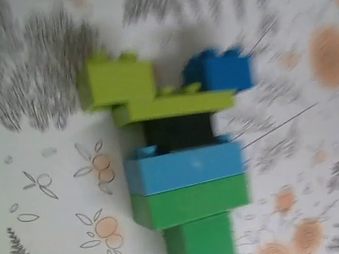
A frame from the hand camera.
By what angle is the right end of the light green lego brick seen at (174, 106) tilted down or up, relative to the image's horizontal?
8 degrees up
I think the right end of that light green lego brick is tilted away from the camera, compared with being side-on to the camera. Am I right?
yes
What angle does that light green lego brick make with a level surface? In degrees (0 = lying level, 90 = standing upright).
1 degree
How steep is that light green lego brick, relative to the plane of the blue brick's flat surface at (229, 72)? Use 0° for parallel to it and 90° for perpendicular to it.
0 degrees
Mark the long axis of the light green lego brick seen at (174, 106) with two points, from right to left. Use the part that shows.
(234, 98) and (112, 116)
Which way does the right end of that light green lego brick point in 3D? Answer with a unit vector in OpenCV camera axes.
(0.91, -0.16, 0.37)
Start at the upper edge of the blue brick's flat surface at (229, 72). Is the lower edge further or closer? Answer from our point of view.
closer
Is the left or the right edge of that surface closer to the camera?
the left edge
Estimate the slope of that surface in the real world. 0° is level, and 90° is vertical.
2 degrees
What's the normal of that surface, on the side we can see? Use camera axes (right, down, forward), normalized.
(0.35, -0.14, -0.93)
